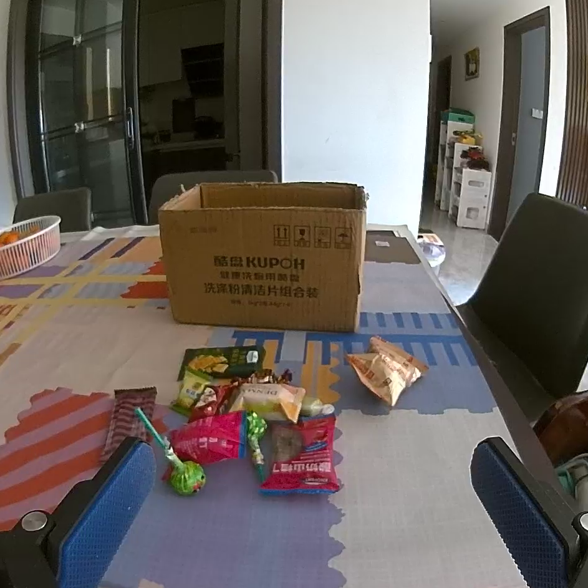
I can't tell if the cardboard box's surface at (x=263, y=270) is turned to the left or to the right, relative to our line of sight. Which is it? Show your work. Normal (right, down, forward): x=-0.14, y=0.47, z=-0.87
Result: To the left.
